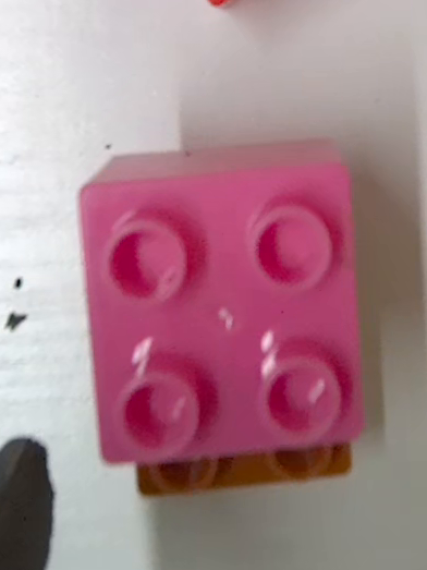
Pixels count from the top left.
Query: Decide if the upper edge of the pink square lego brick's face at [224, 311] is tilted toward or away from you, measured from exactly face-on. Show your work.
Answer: Normal (right, down, forward): (0.00, 0.30, -0.95)
Result: Toward me
